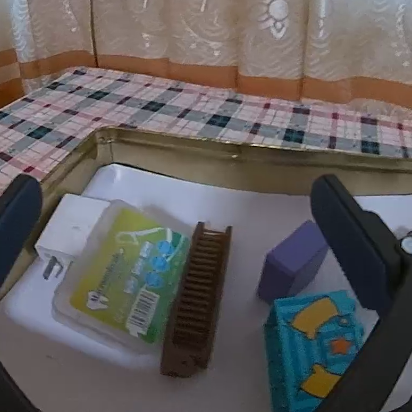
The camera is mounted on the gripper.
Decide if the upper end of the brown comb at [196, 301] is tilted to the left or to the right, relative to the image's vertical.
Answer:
right
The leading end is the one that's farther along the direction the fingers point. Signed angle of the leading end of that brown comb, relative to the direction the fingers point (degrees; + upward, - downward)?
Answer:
8
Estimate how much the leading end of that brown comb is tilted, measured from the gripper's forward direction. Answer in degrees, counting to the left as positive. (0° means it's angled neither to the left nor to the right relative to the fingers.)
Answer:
-15
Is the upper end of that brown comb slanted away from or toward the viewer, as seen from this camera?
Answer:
away
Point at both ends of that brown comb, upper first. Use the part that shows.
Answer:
[215, 223] and [175, 377]
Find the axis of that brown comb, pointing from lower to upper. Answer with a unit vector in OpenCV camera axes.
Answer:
(0.16, -0.69, 0.71)
